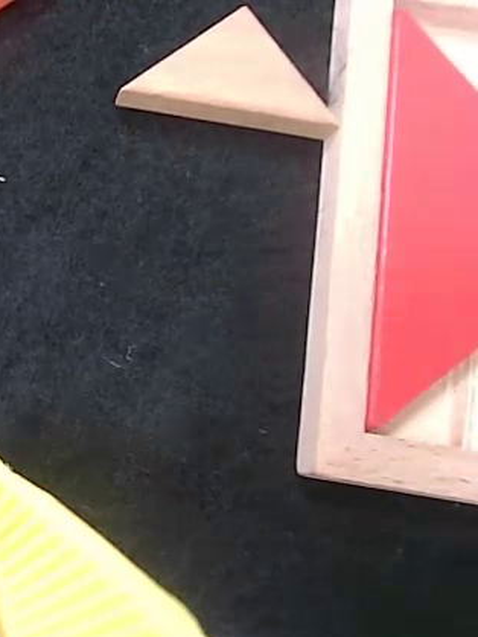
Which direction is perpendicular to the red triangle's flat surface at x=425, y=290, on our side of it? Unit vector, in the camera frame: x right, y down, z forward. (0.33, -0.23, -0.92)
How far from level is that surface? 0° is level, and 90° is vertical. 2 degrees.
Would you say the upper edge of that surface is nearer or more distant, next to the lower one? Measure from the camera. More distant.
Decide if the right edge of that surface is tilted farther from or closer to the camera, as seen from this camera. Farther.
